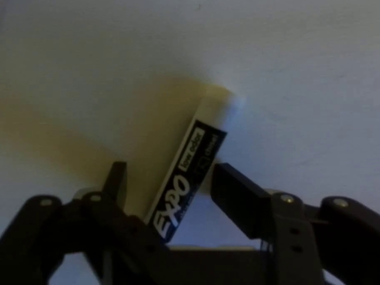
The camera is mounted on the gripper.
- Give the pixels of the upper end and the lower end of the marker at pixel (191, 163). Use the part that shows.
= (227, 88) and (155, 237)
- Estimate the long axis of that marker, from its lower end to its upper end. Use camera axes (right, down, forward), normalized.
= (0.41, -0.90, -0.14)
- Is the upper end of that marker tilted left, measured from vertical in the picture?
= no
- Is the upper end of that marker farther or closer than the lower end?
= closer
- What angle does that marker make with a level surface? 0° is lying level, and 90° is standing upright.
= 2 degrees
